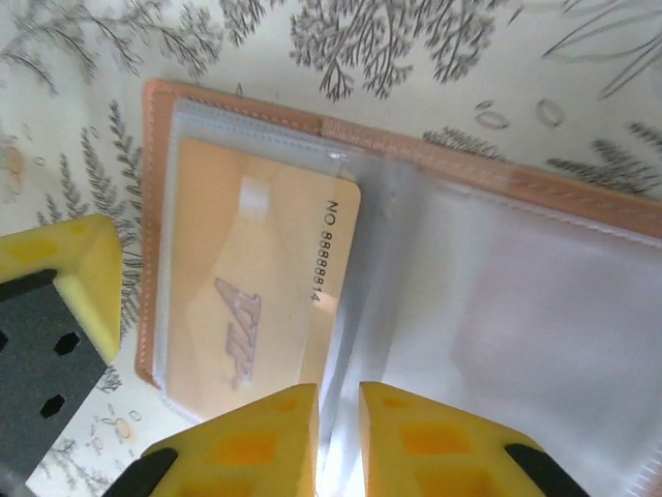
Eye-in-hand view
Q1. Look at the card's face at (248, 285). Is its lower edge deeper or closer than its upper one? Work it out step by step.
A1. Normal (right, down, forward): x=-0.48, y=0.18, z=-0.86
Result: Deeper.

